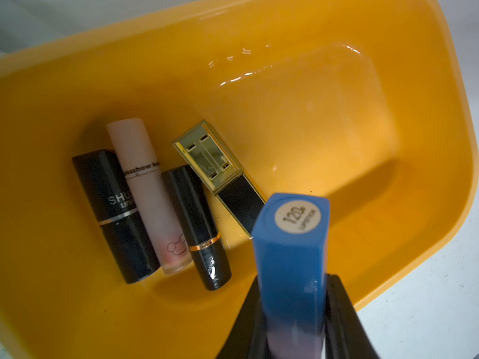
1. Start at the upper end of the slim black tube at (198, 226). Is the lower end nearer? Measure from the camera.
No.
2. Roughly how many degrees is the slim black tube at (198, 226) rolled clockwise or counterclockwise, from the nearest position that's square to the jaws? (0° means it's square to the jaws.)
CCW by 15 degrees.
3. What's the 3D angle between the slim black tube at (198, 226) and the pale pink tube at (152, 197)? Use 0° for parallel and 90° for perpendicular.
1 degree.
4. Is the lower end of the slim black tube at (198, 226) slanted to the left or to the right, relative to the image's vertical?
Right.
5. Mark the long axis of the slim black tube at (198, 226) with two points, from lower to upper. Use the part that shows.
(219, 288) and (178, 167)
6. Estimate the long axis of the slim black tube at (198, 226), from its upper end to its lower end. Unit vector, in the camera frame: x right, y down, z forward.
[0.30, 0.94, 0.14]
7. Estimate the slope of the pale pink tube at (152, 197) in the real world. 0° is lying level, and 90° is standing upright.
0 degrees.
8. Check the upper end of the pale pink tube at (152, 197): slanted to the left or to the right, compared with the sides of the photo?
Left.
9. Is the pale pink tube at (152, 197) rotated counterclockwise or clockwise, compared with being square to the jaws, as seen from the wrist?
CCW.
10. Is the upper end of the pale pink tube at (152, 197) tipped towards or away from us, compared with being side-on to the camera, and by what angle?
Towards by 7 degrees.
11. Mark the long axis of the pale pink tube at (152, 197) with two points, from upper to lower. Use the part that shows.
(124, 119) and (180, 270)
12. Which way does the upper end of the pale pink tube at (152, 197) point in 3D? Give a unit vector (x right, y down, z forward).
[-0.30, -0.94, -0.15]
